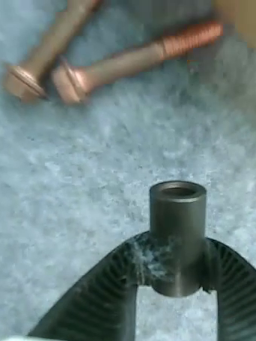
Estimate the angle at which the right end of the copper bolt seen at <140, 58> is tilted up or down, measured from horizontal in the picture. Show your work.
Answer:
Ends: right <223, 27>; left <57, 90>
Result: 21 degrees up
